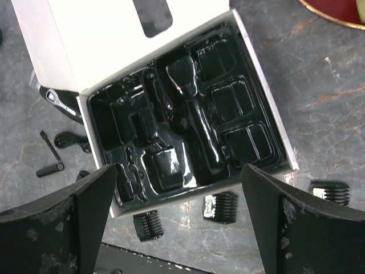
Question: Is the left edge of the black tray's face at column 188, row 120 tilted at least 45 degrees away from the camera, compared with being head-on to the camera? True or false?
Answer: False

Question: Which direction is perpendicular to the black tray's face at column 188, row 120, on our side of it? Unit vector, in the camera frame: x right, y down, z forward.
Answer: (-0.37, 0.00, -0.93)

